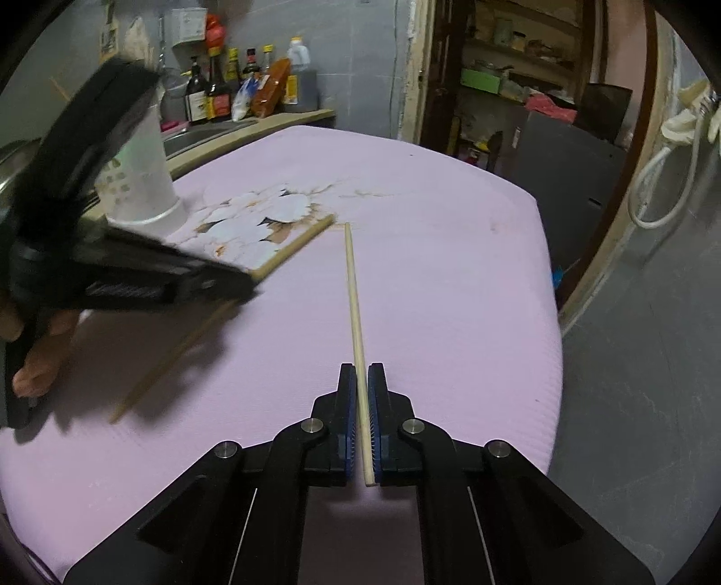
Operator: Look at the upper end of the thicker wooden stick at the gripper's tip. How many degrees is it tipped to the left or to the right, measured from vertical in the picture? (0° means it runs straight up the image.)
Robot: Left by 5°
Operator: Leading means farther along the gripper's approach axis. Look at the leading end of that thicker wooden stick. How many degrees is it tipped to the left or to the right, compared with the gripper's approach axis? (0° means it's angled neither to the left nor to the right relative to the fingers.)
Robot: Left by 4°
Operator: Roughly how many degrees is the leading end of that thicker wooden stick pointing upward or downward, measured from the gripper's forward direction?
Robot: Up by 30°
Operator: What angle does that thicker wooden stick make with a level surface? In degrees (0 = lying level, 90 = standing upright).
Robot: 3°
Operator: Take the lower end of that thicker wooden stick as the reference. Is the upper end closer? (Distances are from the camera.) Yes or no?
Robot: No
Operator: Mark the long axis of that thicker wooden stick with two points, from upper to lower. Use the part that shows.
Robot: (347, 222) and (369, 486)
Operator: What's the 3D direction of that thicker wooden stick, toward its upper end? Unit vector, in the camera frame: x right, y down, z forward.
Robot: (-0.07, -0.68, 0.73)
